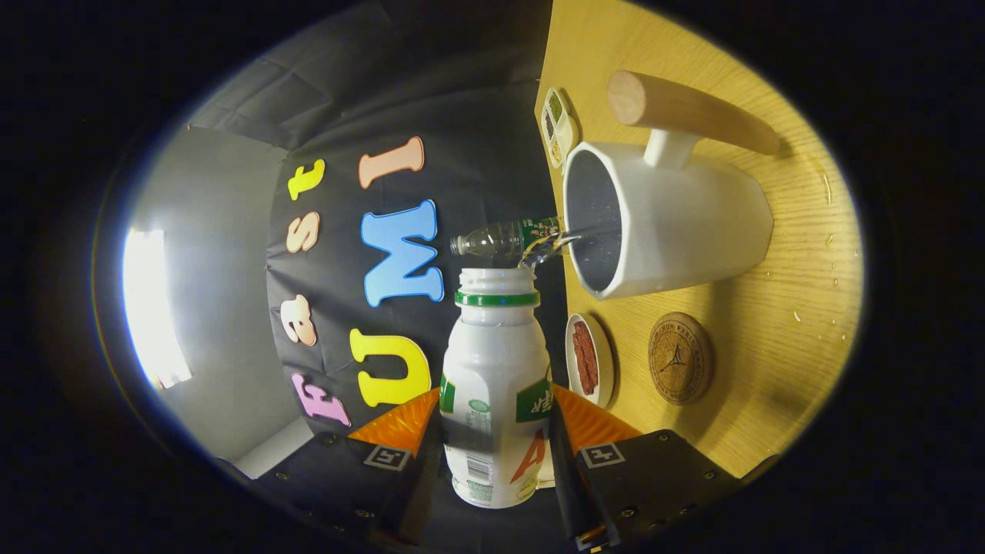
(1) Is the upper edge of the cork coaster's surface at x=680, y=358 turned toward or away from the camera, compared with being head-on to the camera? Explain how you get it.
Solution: Normal (right, down, forward): (-0.99, 0.11, 0.01)
Result: Toward the camera
